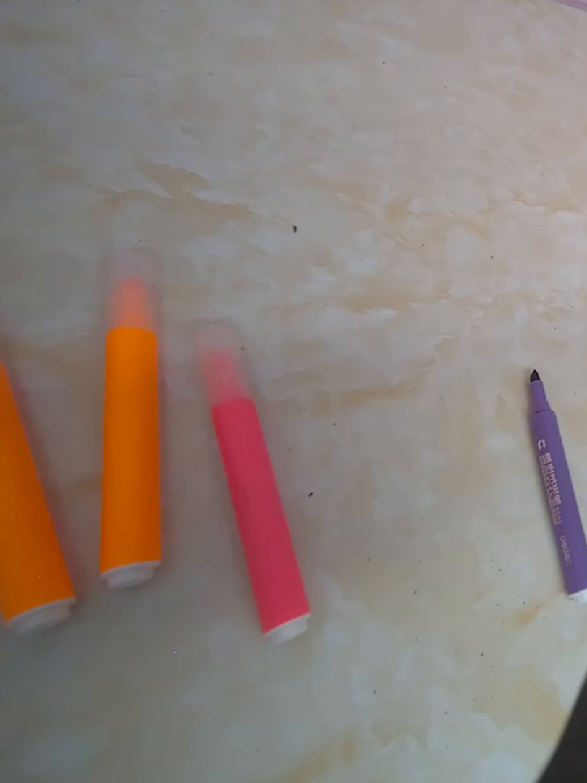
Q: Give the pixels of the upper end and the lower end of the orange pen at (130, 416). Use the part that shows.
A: (132, 252) and (130, 587)
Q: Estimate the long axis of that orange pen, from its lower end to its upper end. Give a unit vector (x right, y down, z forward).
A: [-0.10, -0.90, 0.41]
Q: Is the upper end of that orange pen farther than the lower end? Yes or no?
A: Yes.
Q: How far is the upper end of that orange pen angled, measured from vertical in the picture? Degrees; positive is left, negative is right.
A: 0
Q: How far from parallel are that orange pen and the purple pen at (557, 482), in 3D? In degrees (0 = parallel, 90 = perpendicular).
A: 3 deg.
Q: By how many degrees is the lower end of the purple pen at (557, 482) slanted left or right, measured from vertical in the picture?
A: Right by 13 deg.
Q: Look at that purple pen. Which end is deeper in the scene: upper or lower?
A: Upper.
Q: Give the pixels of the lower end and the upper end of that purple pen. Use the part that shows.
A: (584, 602) and (532, 371)
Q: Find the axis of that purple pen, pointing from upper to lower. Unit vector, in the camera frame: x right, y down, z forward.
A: [0.07, 0.92, -0.38]
